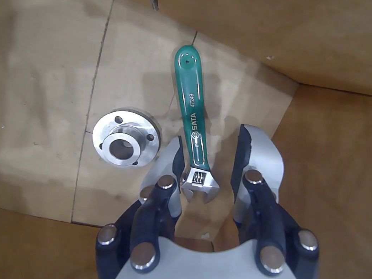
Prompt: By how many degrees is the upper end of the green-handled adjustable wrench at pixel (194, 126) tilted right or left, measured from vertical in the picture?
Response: 5 degrees left

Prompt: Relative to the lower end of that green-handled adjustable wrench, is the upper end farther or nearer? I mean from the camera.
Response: Nearer

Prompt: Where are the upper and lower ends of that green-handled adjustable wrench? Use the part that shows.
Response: (187, 45) and (201, 203)

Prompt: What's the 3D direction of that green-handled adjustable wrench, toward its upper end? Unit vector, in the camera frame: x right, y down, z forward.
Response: (-0.10, -0.91, -0.40)

